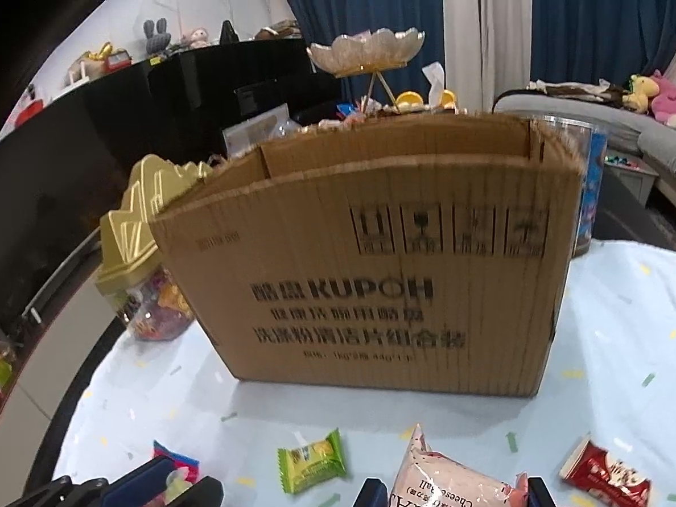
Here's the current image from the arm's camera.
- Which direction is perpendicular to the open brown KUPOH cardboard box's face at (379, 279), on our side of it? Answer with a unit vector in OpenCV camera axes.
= [-0.33, 0.54, -0.78]
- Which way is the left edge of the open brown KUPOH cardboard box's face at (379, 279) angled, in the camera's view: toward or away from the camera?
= Away.
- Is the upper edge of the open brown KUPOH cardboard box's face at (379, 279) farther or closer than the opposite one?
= Closer.
